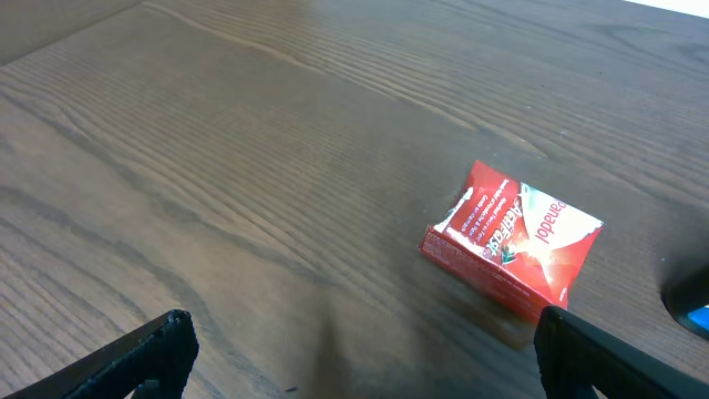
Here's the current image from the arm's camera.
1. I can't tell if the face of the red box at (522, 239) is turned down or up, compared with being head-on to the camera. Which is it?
Up
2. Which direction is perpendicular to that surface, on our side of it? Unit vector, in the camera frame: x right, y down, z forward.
x=-0.01, y=-0.49, z=-0.87
